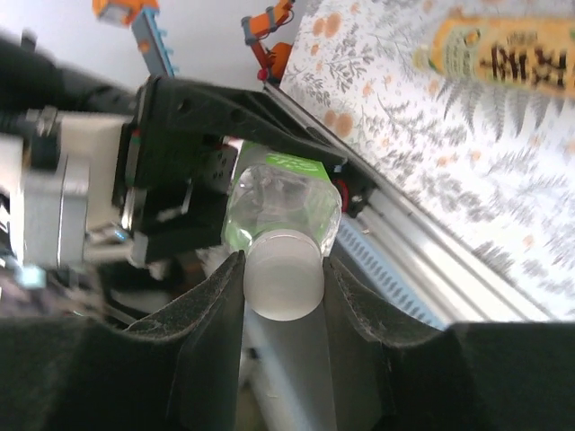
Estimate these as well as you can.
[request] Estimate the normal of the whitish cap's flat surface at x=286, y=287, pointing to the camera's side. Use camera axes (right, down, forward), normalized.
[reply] (0.02, 0.36, -0.93)
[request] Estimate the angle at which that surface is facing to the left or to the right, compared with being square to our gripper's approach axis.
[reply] Right by 2 degrees.
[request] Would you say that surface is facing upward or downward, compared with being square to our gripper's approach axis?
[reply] Up.
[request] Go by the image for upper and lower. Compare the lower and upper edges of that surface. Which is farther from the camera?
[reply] Lower.
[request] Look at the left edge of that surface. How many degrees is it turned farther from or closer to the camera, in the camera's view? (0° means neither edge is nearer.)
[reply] Closer by 1 degree.
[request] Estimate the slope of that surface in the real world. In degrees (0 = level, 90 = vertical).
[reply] 60 degrees.
